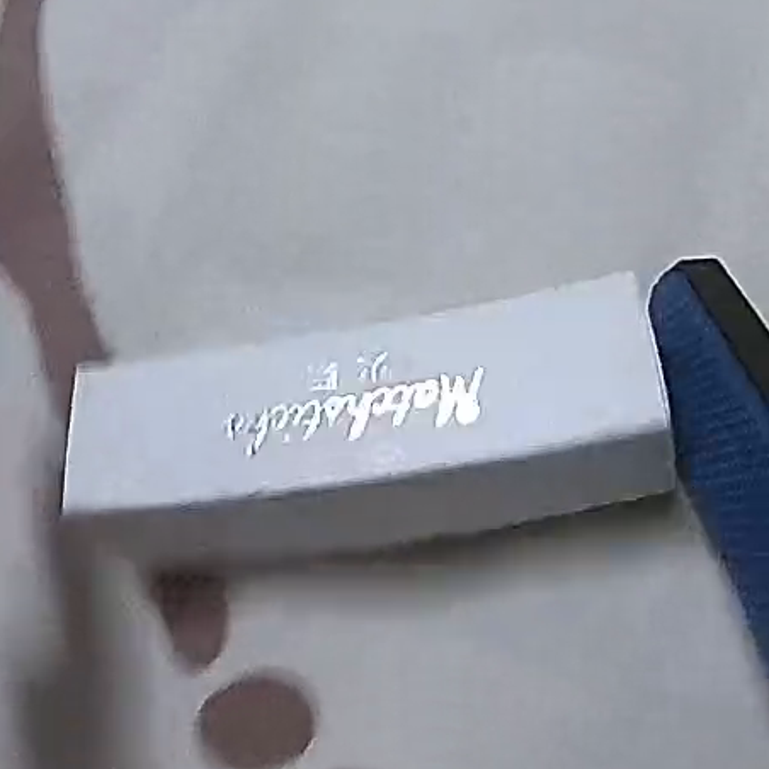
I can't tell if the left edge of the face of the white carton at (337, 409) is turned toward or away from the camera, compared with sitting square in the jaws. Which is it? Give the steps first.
Normal (right, down, forward): x=-0.26, y=-0.42, z=-0.87
Line between the fingertips: x=1.00, y=-0.01, z=0.07
Result: Away.
